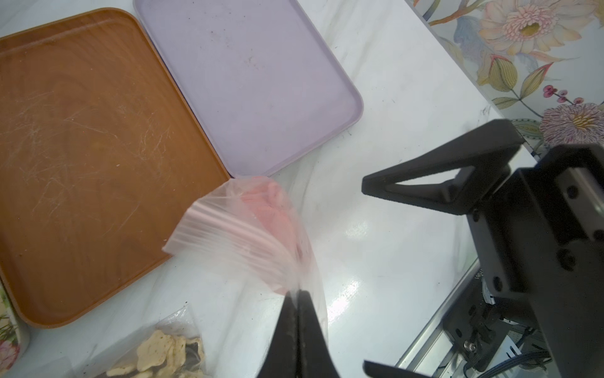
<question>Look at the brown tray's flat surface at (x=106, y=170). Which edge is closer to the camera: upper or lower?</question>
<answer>the lower edge</answer>
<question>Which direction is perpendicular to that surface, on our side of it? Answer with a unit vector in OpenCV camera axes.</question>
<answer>[0.19, -0.21, -0.96]</answer>
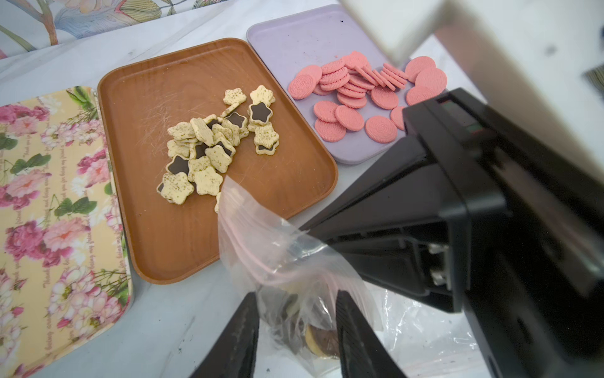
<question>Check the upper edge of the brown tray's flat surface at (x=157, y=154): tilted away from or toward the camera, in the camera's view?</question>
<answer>away from the camera</answer>
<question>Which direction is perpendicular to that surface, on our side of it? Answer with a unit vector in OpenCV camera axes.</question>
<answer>[0.06, -0.46, -0.89]</answer>
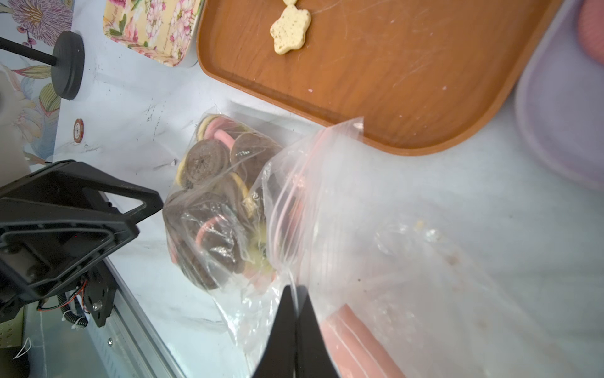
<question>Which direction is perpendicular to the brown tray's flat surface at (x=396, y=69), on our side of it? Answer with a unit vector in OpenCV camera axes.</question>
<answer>[-0.47, 0.02, -0.88]</answer>
